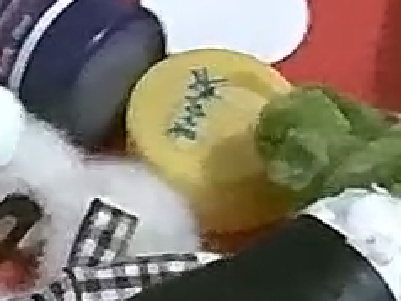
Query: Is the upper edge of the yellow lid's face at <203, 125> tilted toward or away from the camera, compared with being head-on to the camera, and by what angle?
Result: 38° away from the camera
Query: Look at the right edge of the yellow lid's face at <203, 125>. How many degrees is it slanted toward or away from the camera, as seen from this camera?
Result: 2° away from the camera
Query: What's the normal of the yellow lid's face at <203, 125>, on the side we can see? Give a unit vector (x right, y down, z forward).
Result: (0.03, -0.60, -0.80)
